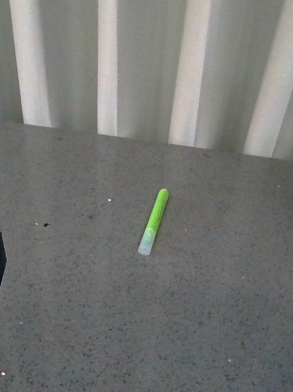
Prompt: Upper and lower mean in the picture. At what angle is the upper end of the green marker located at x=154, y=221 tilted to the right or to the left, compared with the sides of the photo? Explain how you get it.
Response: Ends: upper x=165, y=189; lower x=142, y=255
Result: 19° right.

